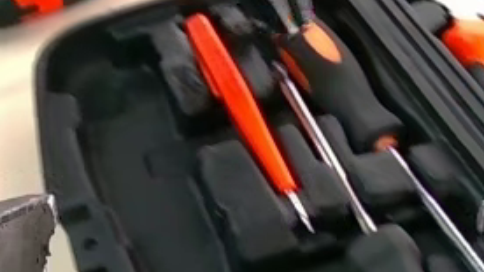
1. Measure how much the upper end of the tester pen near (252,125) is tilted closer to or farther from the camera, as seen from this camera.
40° farther
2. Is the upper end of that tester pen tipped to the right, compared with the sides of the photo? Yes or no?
No
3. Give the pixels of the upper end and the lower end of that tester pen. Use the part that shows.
(191,16) and (311,232)
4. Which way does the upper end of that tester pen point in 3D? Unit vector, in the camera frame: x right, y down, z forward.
[-0.37, -0.69, 0.62]
